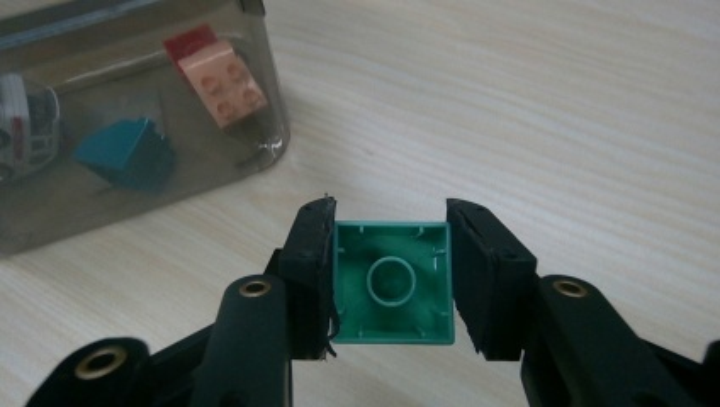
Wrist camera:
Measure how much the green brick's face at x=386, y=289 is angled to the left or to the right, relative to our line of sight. 0°.
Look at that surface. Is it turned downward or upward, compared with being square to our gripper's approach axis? Up.
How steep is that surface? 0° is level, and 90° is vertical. 10°.
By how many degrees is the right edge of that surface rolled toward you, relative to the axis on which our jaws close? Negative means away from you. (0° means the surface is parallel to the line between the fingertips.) 4
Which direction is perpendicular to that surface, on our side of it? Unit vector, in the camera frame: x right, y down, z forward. (-0.07, -0.24, -0.97)
